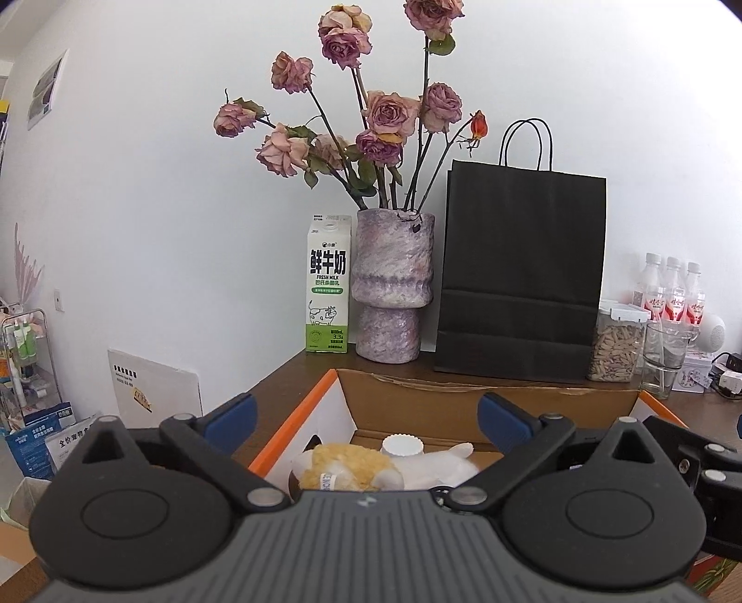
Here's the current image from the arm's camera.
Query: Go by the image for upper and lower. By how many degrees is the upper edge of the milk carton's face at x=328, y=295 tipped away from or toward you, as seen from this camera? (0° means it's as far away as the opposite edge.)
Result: Toward me by 8 degrees.
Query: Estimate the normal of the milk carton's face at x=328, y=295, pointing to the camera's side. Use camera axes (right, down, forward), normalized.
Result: [0.01, 0.16, -0.99]
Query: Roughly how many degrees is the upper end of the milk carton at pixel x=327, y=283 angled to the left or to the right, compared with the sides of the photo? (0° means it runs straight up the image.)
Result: 0 degrees.
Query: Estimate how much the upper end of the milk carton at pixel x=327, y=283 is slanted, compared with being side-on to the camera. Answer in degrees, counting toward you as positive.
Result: 6
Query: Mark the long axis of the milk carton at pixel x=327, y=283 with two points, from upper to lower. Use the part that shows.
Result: x=328, y=214 and x=328, y=352
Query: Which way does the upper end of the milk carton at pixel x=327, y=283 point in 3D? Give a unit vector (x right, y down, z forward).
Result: [0.02, -0.99, -0.15]
